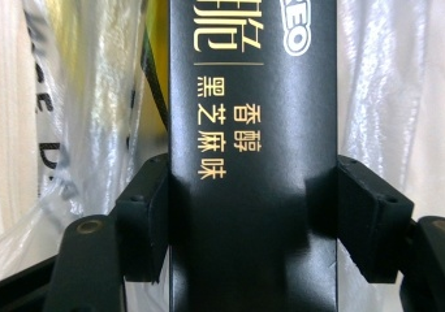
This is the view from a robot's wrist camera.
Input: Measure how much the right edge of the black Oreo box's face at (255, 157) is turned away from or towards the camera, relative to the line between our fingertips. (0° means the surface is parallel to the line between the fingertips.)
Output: 1° away
